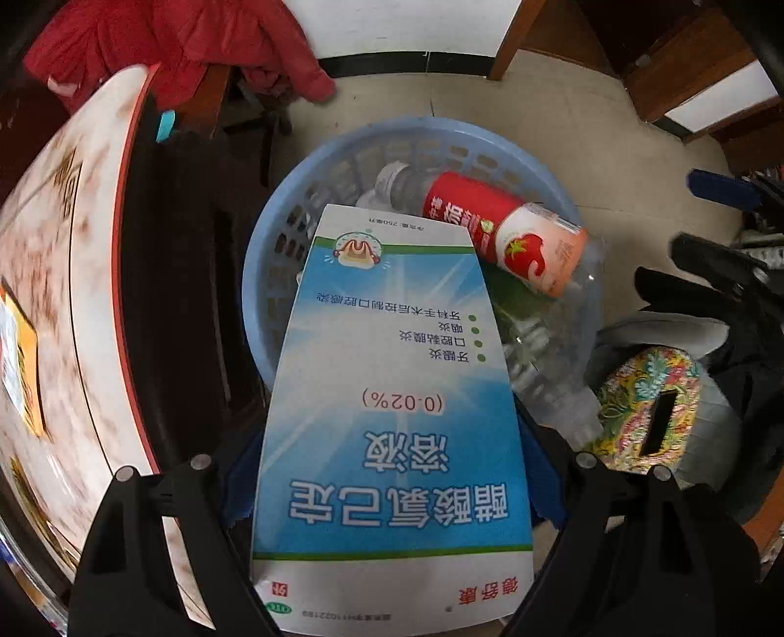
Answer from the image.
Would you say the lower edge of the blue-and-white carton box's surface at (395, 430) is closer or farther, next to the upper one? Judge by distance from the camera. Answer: closer
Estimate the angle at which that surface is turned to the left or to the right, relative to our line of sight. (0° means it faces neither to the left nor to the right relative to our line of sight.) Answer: 11 deg to the right
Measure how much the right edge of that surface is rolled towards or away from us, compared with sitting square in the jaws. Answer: 9 deg away from us
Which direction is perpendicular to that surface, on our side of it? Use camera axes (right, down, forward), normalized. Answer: (0.17, -0.63, -0.76)
